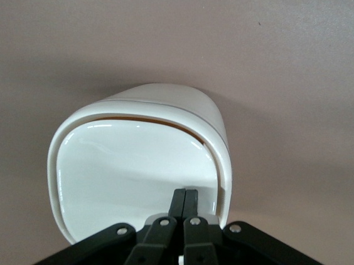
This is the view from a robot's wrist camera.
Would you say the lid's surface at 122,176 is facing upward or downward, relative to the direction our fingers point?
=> downward
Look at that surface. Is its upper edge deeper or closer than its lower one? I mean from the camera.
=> closer
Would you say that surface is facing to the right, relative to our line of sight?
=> no
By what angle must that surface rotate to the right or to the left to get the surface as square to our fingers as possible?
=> turn it 2° to the right
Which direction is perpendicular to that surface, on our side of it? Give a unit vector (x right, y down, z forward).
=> (-0.13, 0.39, -0.91)
